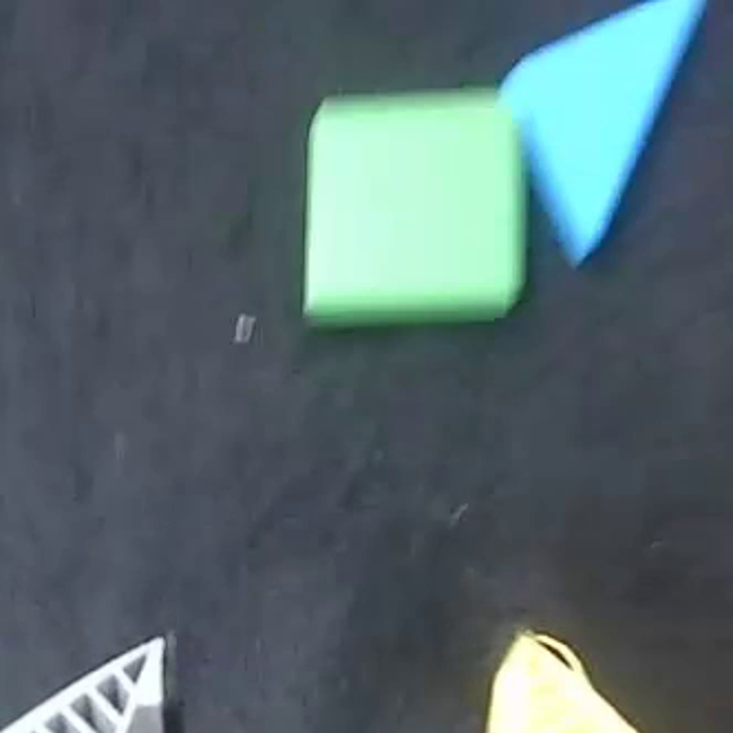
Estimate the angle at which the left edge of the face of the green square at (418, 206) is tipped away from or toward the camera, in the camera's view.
away from the camera by 1°
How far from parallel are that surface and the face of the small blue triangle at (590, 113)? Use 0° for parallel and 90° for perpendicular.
1°
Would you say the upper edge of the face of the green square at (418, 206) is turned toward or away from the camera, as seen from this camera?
away from the camera
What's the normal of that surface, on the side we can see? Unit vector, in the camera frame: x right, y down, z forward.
(-0.06, -0.24, -0.97)
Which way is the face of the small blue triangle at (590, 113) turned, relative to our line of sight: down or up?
up
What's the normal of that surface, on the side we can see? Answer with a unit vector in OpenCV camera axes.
(-0.05, -0.26, -0.97)
